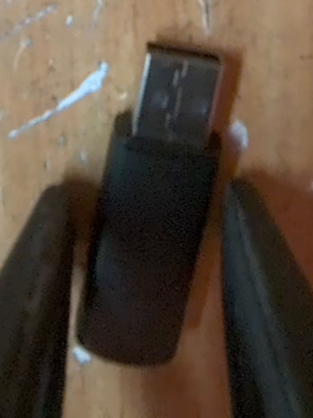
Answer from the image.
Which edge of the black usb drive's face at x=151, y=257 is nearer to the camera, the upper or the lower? the upper edge
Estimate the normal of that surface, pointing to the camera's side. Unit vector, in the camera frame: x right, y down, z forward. x=0.02, y=0.62, z=-0.79
